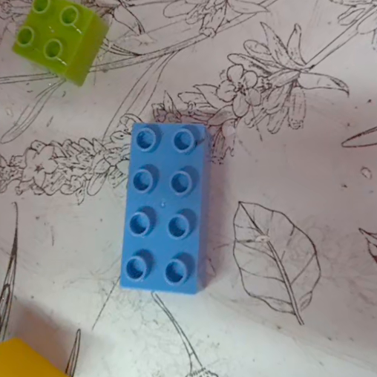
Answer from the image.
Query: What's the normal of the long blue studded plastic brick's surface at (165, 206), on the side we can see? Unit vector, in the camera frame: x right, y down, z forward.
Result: (-0.23, -0.09, -0.97)
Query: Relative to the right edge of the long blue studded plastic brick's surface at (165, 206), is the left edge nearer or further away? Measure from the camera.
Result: Further away
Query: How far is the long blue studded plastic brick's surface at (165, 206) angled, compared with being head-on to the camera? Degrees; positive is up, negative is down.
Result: 4
